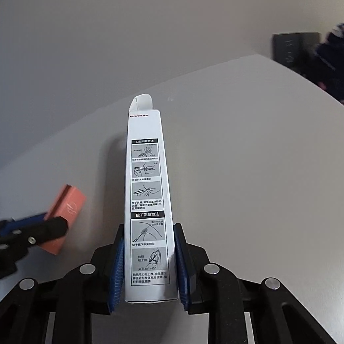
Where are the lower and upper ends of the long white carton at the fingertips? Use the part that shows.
(151, 302) and (143, 94)
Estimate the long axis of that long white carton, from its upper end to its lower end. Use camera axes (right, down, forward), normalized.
(0.10, 0.80, -0.59)
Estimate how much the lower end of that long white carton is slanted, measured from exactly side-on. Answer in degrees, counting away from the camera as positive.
-40
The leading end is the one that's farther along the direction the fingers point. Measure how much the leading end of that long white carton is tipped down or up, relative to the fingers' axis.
up by 41°
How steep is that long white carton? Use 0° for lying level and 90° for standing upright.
3°
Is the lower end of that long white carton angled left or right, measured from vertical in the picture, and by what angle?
right by 2°
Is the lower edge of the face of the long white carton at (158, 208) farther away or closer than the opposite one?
closer
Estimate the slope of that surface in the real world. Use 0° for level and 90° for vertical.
13°
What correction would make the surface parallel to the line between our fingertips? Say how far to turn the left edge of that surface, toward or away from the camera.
turn it toward the camera by 4°
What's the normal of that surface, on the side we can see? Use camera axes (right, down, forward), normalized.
(0.01, -0.60, -0.80)
